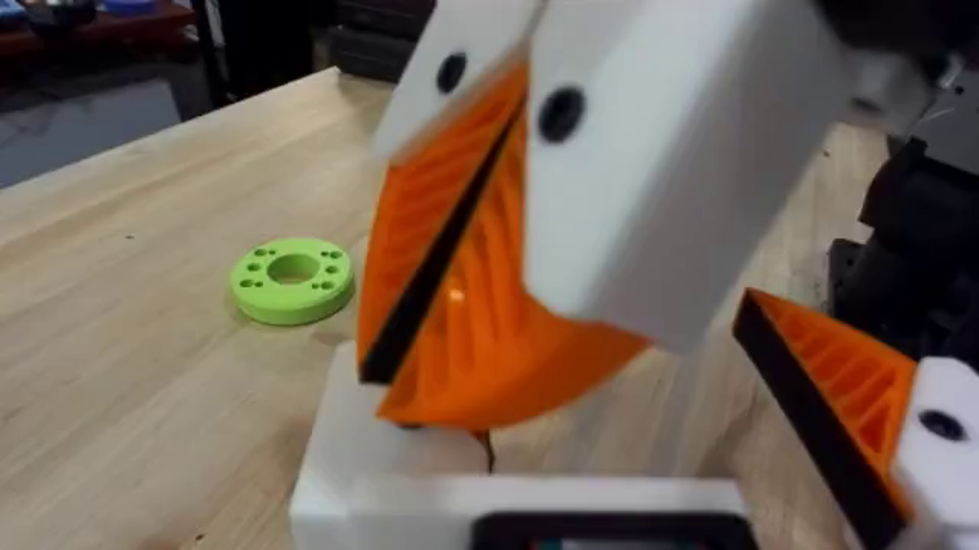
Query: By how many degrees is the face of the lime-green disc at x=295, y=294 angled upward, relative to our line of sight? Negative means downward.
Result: 50
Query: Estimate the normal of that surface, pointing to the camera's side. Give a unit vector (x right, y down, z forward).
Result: (0.08, -0.78, -0.62)
